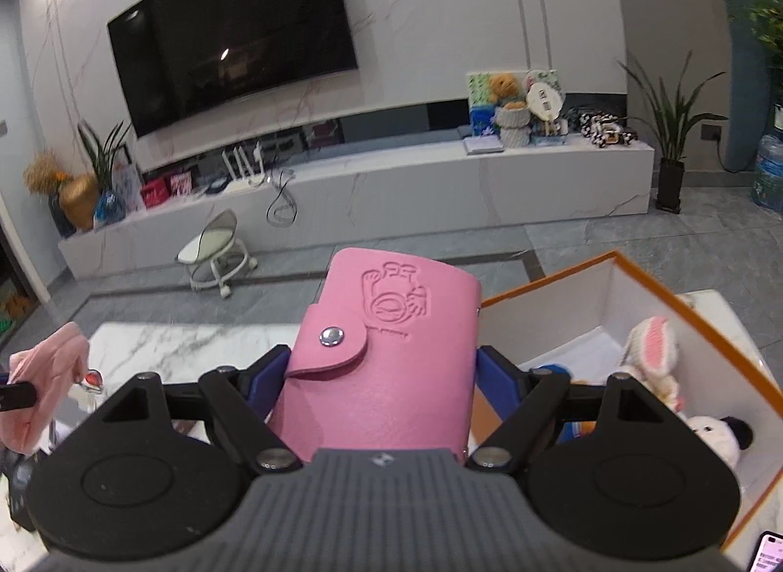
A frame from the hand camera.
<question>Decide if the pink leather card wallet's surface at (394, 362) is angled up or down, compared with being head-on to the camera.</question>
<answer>up</answer>
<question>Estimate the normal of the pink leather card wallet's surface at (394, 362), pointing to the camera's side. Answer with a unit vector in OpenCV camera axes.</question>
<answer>[0.12, -0.57, -0.81]</answer>
